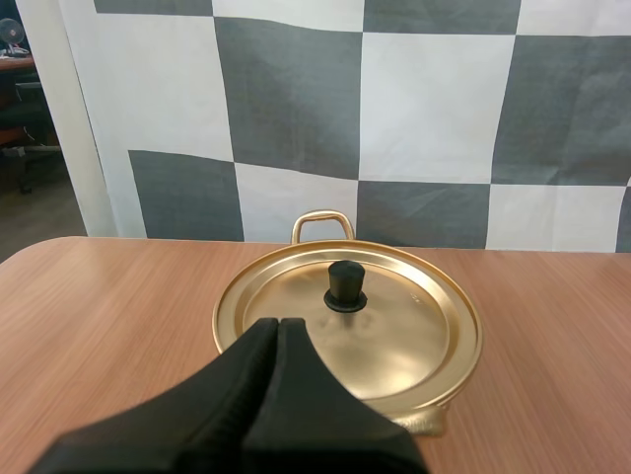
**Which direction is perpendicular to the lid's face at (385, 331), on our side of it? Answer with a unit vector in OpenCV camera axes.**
(0.02, -0.89, -0.45)

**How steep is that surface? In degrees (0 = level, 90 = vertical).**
3°

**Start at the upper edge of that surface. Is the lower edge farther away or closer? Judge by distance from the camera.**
closer

